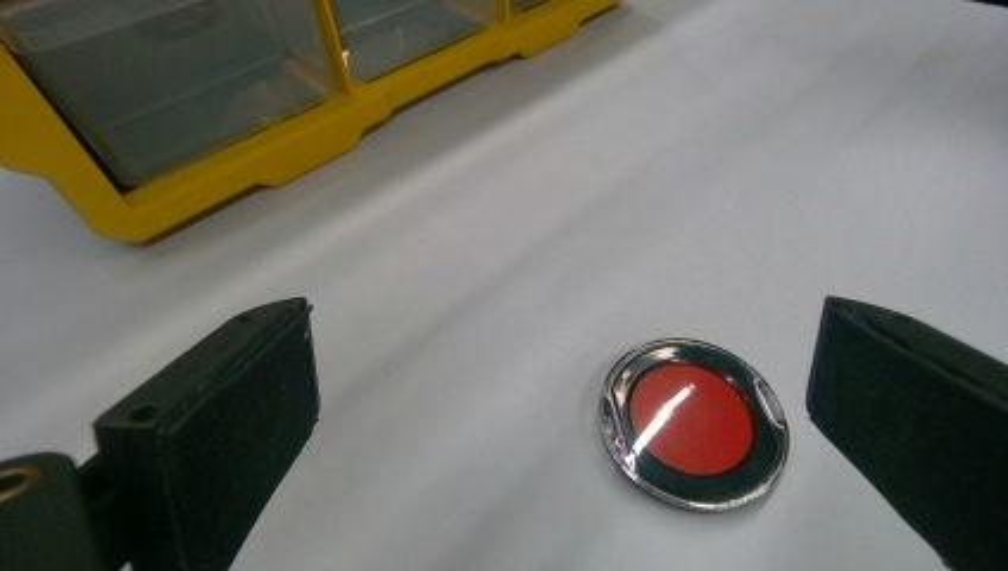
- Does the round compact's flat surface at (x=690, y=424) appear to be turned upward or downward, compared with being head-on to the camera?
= up
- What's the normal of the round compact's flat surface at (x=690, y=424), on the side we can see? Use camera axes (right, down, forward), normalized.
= [-0.01, -0.64, -0.77]
